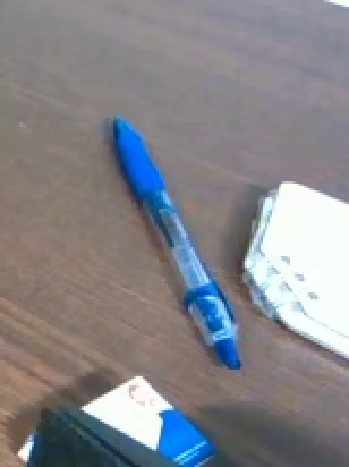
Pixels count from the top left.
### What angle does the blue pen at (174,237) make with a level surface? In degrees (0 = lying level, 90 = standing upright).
1°

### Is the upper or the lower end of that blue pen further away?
Upper

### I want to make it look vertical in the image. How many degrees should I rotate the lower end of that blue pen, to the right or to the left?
Turn it left by 26°

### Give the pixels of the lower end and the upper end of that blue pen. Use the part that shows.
(238,368) and (116,118)

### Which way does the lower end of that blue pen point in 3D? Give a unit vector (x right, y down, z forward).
[0.29, 0.74, -0.61]

